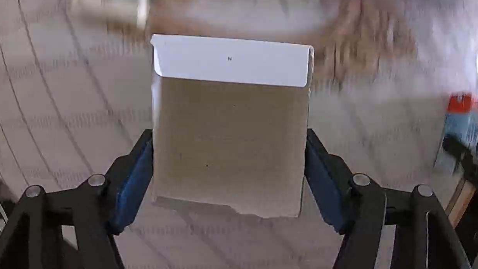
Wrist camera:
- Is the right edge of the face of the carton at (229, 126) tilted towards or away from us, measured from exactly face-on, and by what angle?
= 3° towards
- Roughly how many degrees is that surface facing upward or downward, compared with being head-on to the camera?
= 11° down
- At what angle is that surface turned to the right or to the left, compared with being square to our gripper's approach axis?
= 4° left
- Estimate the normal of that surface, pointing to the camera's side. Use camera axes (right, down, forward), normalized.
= [-0.01, 0.22, -0.98]
